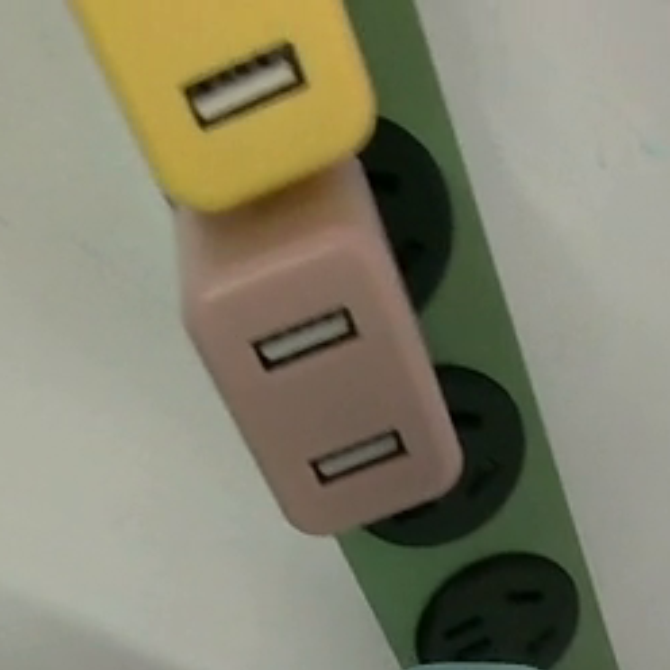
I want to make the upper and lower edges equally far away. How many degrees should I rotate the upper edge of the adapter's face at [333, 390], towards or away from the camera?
Turn it away from the camera by 28 deg

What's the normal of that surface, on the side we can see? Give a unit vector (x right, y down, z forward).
[0.13, 0.42, -0.90]

